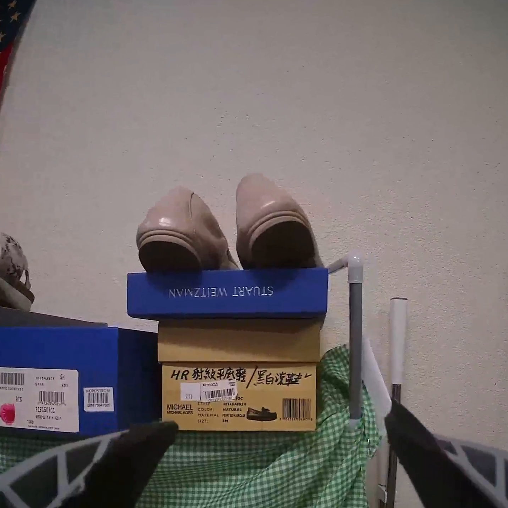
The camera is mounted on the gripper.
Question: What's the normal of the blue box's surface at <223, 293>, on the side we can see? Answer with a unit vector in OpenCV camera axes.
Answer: x=-0.17, y=-0.13, z=-0.98

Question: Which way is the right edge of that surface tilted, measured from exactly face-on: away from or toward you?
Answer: Toward me.

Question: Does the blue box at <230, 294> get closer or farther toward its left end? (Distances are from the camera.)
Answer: Farther.

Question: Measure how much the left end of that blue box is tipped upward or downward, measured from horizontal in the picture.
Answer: 0°.

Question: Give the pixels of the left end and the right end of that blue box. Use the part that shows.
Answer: <126, 295> and <327, 294>

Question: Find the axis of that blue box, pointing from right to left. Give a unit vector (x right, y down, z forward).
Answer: x=-0.99, y=0.02, z=0.17

